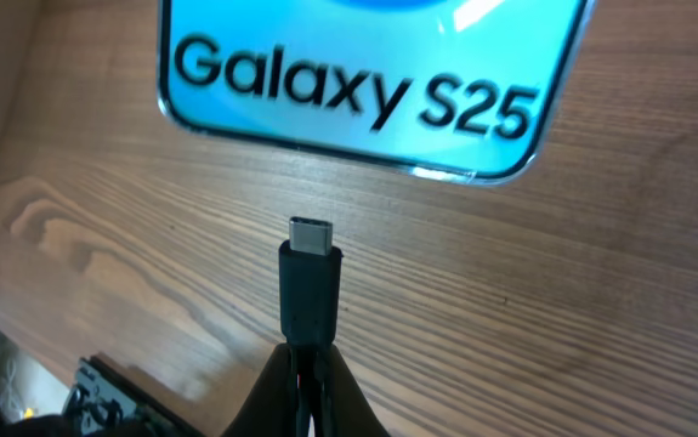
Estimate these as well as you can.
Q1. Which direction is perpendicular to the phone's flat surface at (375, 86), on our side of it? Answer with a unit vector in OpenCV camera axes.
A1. x=-0.01, y=0.27, z=-0.96

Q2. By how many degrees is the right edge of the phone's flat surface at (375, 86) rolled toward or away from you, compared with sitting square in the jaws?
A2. 6 degrees toward me

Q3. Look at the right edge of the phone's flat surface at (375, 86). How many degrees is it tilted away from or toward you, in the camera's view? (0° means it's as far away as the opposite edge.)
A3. 3 degrees away from me

